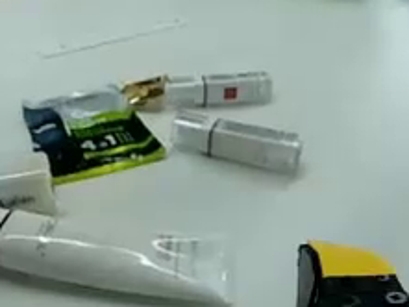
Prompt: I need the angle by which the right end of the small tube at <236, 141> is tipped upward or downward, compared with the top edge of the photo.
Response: Downward by 13°

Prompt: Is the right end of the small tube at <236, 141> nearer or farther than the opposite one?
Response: Nearer

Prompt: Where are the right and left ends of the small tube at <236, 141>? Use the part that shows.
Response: <300, 156> and <172, 126>

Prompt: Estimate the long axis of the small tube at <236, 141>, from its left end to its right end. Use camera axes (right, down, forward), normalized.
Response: [0.93, 0.25, -0.27]

